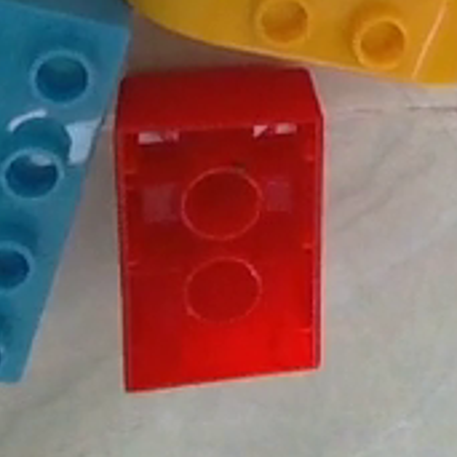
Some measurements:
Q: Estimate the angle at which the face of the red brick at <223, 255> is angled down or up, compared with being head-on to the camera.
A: 30° down
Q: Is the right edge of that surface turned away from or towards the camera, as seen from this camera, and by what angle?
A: 5° away
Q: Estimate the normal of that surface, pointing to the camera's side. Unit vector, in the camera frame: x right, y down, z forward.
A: [0.08, 0.48, -0.88]
